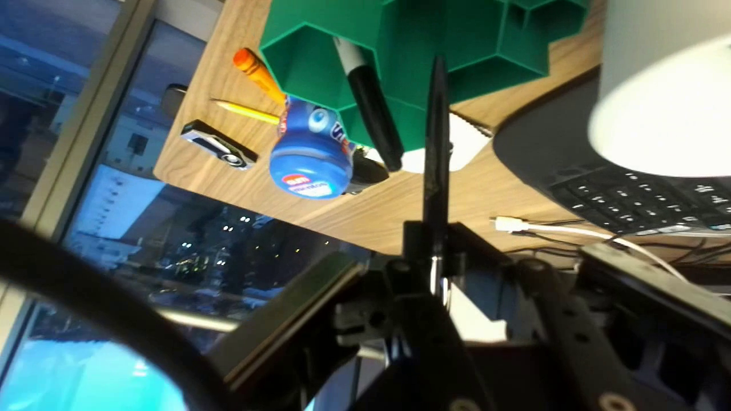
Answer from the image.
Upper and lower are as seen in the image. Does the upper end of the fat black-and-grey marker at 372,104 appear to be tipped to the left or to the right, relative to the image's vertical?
To the left
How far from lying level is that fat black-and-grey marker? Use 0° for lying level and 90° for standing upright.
55 degrees
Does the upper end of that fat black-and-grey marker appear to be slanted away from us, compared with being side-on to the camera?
Yes
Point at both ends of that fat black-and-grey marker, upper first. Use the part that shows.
343,34 and 399,170
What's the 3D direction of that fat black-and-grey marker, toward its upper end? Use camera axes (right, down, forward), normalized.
[-0.37, -0.93, 0.08]
